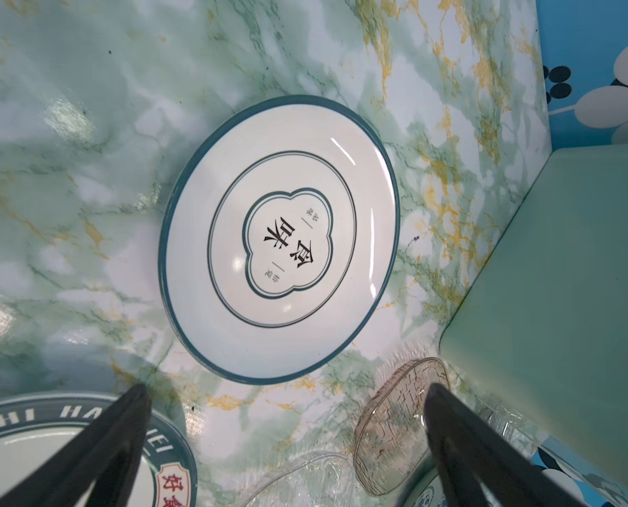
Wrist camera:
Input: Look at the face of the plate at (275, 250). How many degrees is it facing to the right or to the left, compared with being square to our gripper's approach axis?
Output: 29 degrees right
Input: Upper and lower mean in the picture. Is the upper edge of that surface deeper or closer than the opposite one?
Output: Closer
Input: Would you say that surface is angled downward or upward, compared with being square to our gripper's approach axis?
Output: Up
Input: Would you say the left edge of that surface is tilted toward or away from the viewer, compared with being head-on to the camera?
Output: Toward
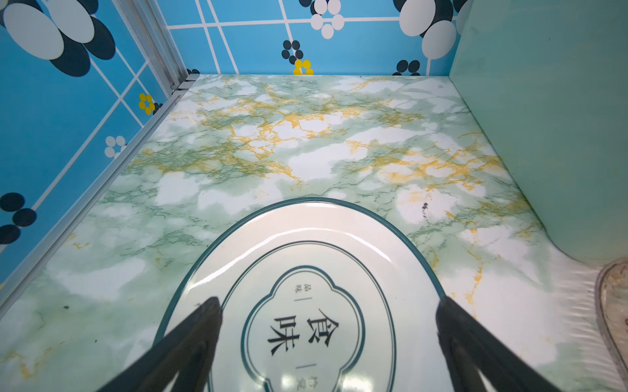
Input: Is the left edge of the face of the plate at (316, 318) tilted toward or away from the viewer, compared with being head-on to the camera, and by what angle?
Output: 1 degree away
